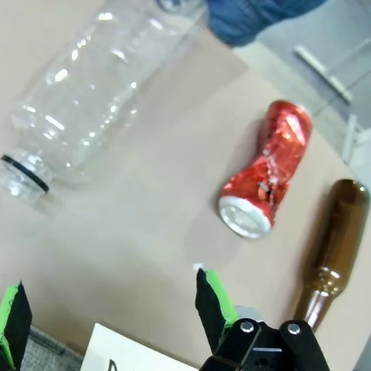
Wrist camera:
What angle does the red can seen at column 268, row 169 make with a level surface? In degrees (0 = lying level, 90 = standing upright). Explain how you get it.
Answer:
Ends: upper column 298, row 105; lower column 234, row 231
Axis, lower to upper (right, down, forward): (0.53, -0.79, 0.31)
Up: (0.38, -0.18, -0.91)
Result: 3°
